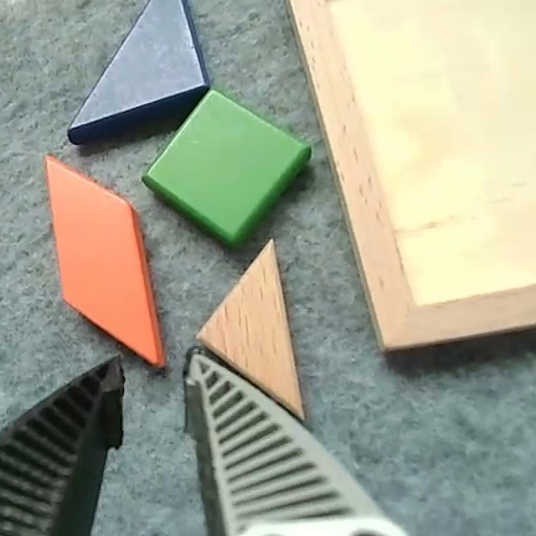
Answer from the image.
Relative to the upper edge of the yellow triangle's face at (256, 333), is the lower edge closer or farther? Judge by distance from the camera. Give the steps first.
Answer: Normal (right, down, forward): x=-0.04, y=-0.25, z=-0.97
Result: Closer.
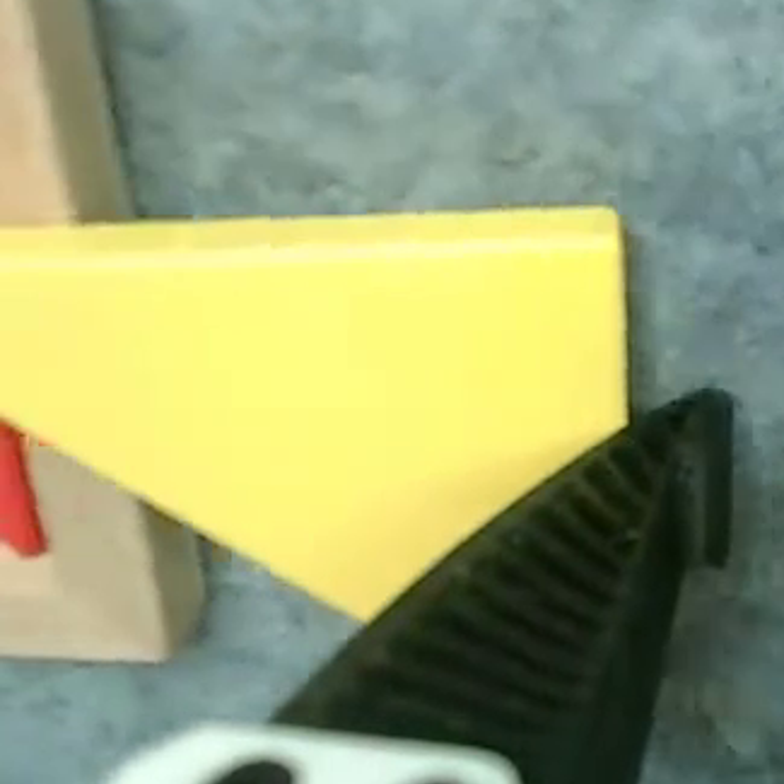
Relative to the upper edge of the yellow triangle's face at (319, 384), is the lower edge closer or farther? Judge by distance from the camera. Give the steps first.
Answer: Normal (right, down, forward): x=-0.21, y=0.55, z=-0.81
Result: Farther.
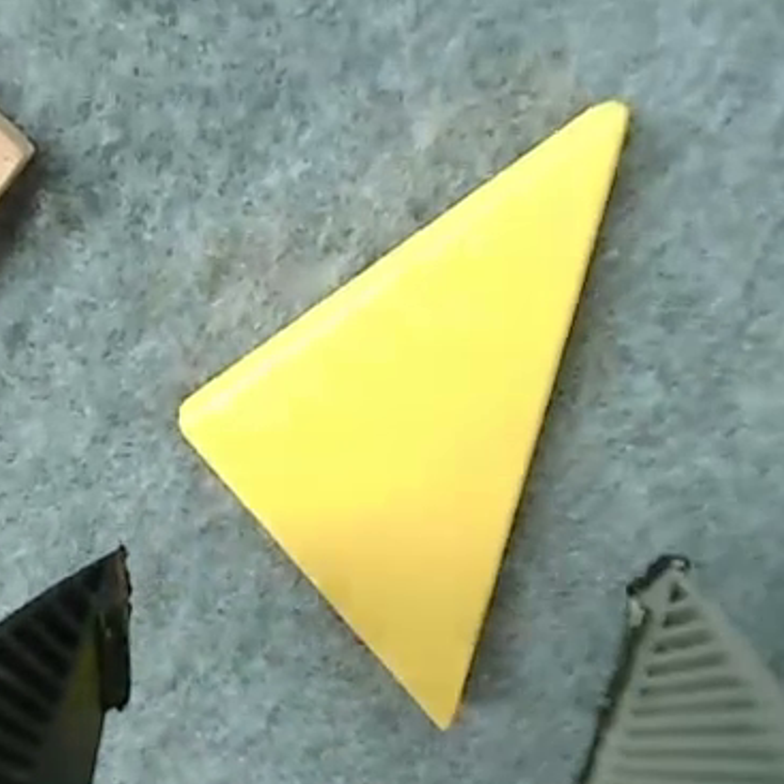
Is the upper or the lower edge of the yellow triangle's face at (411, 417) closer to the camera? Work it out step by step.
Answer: Normal (right, down, forward): x=0.16, y=0.35, z=-0.92
Result: Upper.
